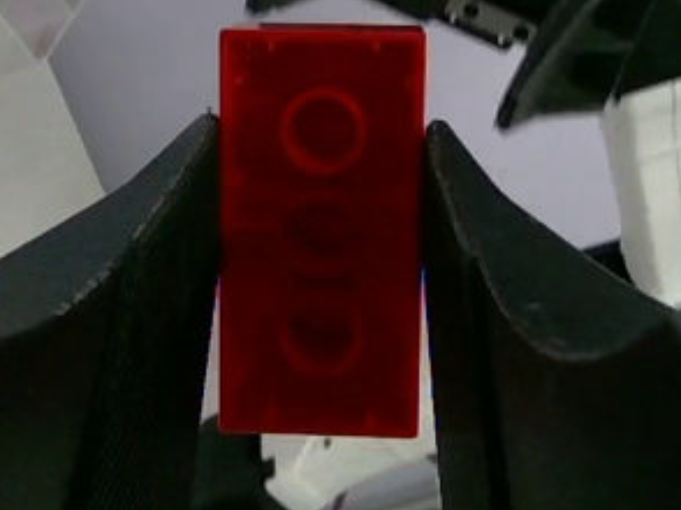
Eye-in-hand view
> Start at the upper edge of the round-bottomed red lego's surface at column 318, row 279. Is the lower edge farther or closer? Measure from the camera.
farther
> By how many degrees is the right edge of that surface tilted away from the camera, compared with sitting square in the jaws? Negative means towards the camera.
3
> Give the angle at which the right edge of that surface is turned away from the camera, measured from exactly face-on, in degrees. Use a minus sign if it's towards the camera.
0
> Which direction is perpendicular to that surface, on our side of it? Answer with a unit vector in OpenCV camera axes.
x=0.03, y=0.25, z=-0.97
